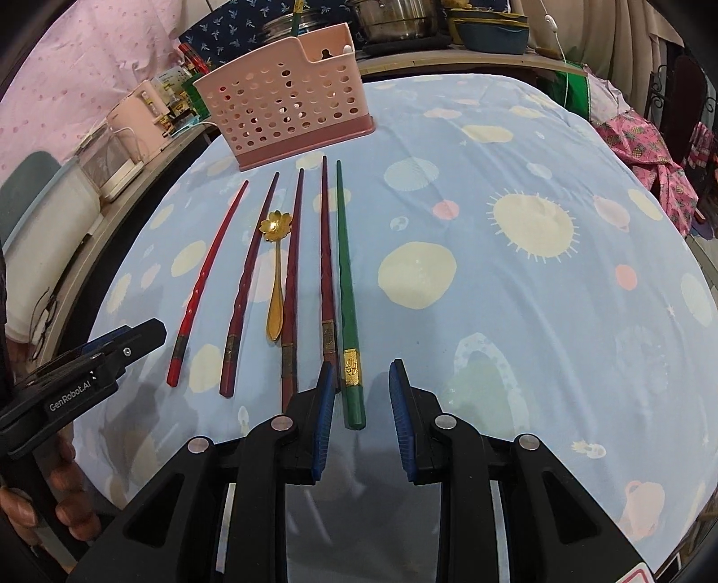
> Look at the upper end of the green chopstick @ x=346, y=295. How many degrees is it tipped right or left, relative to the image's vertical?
Left by 4°
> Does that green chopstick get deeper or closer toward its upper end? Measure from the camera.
Deeper
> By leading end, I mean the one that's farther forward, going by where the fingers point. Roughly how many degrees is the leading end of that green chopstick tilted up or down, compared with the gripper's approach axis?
Up by 41°
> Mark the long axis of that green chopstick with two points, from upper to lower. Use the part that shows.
x=338, y=160 and x=356, y=430
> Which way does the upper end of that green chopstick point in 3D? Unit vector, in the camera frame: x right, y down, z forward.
[-0.08, -0.80, 0.60]
